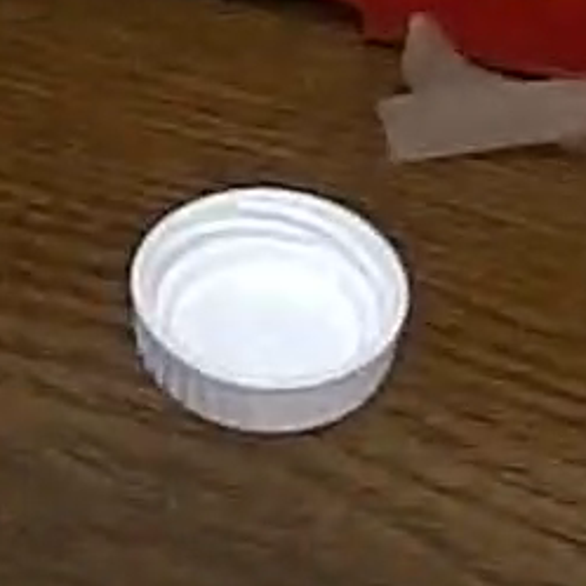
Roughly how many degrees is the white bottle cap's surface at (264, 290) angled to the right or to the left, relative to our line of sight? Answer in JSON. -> {"direction": "right", "degrees": 4}
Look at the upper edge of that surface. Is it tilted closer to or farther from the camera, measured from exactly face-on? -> farther
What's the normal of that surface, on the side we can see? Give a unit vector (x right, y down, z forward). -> [0.07, -0.63, -0.78]
